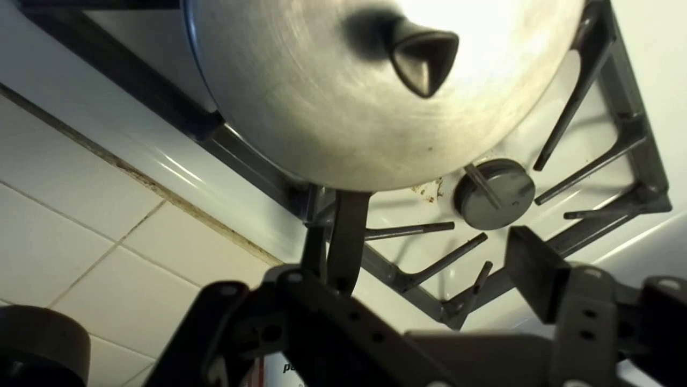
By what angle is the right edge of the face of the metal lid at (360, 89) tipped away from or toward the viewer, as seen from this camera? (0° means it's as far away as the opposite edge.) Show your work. Normal (right, down, forward): (0.06, 0.65, -0.76)
Result: 6 degrees away
